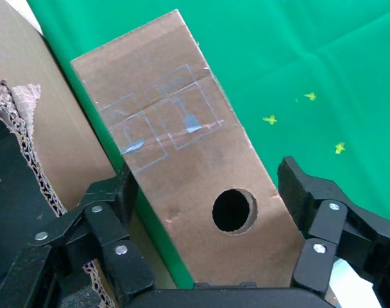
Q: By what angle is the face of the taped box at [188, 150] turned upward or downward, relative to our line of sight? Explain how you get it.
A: Normal (right, down, forward): [0.05, 0.02, -1.00]
Result: 0 deg
